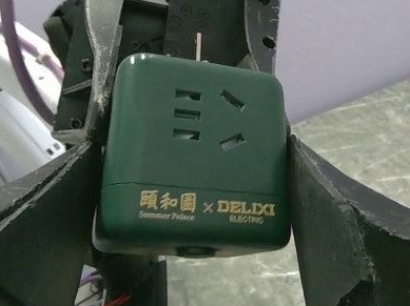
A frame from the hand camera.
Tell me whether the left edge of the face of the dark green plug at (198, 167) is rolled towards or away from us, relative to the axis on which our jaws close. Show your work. Normal (right, down, forward): x=0.24, y=-0.27, z=-0.93
Line between the fingertips: x=1.00, y=0.00, z=-0.01
Result: towards
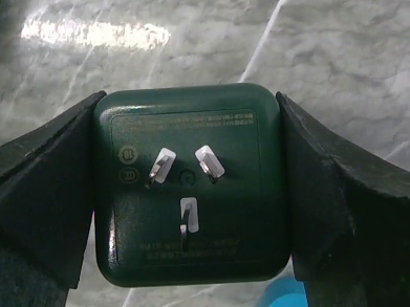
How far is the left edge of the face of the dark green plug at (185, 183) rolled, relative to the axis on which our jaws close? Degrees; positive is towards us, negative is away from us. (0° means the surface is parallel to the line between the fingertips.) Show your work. Normal (right, down, forward): x=-0.02, y=0.05, z=-1.00
Line between the fingertips: x=1.00, y=0.00, z=-0.01
Result: -1
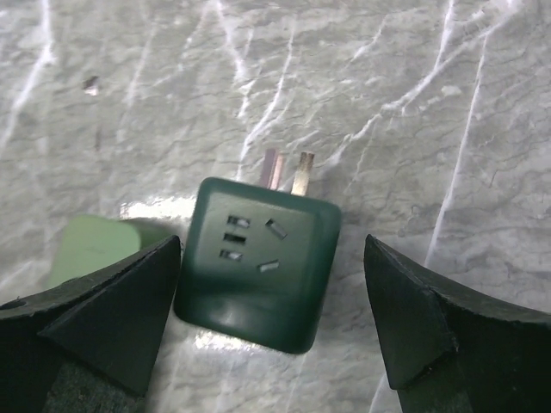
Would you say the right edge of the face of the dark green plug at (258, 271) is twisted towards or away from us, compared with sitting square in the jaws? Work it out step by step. Normal (right, down, forward): x=-0.19, y=-0.02, z=-0.98
Line between the fingertips: x=1.00, y=0.00, z=-0.03
Result: towards
